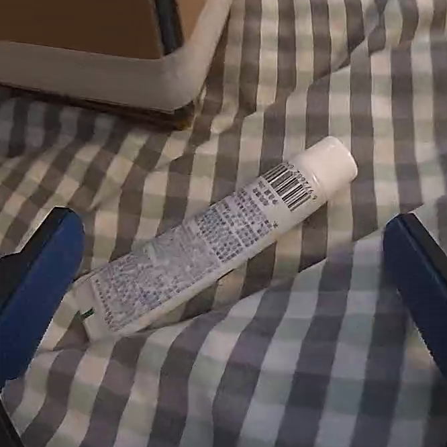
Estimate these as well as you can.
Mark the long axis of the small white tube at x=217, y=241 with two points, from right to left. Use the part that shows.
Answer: x=348, y=150 and x=80, y=322
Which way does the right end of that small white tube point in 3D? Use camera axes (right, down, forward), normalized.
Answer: [0.83, -0.55, -0.06]
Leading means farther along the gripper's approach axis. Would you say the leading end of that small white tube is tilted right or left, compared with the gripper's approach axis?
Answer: Right
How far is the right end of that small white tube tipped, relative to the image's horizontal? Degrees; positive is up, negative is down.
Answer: 33
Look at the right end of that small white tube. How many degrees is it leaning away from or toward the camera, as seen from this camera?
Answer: 7 degrees toward
